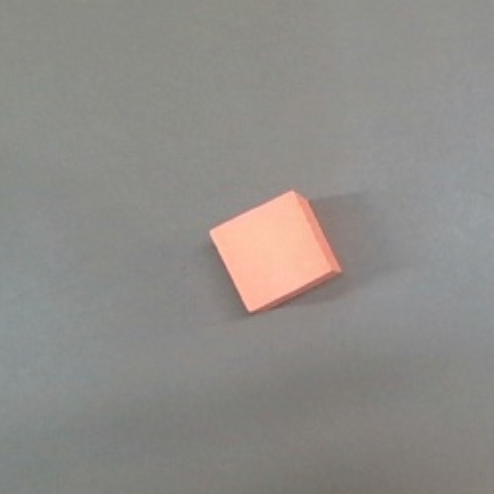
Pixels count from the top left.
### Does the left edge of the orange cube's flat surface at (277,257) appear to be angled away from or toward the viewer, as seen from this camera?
Away from the viewer.

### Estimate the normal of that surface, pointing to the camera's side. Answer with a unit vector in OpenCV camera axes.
[-0.27, -0.02, -0.96]

